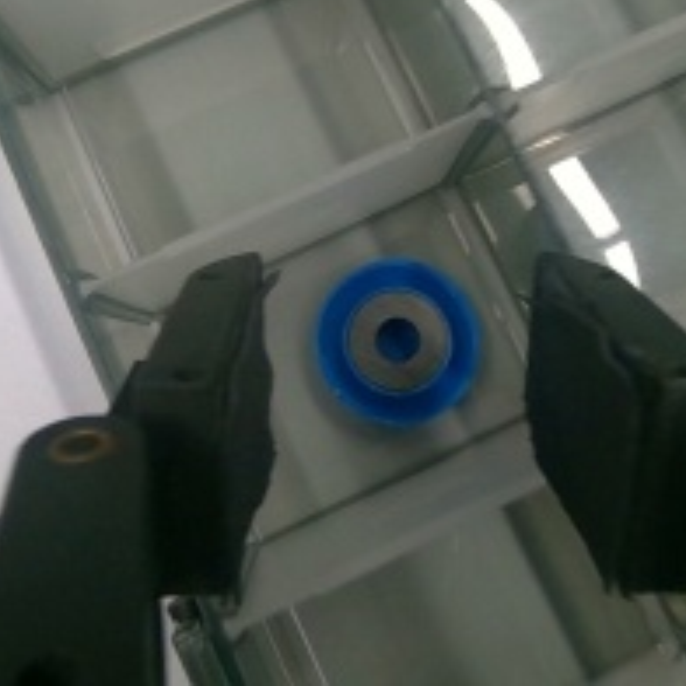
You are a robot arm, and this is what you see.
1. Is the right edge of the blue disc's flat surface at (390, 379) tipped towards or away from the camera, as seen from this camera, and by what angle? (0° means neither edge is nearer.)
8 deg away
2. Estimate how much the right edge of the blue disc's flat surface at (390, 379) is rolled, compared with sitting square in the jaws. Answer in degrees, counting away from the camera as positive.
3
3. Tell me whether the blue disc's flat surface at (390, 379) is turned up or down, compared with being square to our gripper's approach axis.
up
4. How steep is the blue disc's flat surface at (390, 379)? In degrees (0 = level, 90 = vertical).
5 deg
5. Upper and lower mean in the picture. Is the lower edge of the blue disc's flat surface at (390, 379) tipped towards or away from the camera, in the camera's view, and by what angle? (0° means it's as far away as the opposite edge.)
6 deg away
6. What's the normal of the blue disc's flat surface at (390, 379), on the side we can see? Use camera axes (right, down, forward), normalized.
x=0.07, y=0.05, z=-1.00
